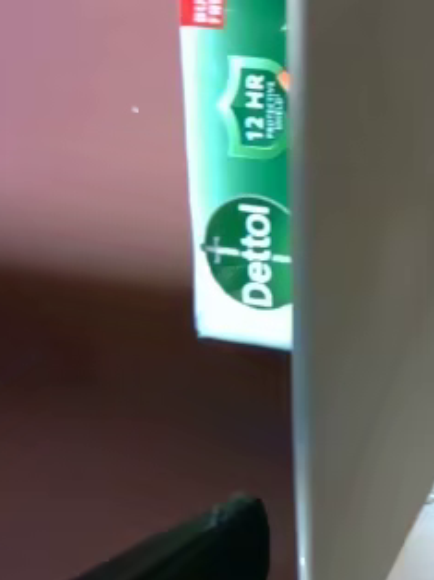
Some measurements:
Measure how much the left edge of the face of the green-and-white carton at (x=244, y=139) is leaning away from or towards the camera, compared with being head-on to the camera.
away by 34°

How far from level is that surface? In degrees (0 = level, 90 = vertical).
4°

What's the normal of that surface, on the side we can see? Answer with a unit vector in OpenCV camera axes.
(-0.59, 0.24, -0.77)

